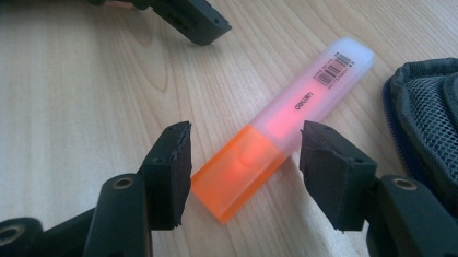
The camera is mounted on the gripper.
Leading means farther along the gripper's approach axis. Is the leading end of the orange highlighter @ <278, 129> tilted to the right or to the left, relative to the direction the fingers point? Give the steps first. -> Ends: upper <362, 43>; lower <204, 204>
Axis, lower to upper (right, down, forward): x=0.70, y=-0.66, z=0.26
Fingers: x=-0.02, y=-0.31, z=0.95
Result: Right.
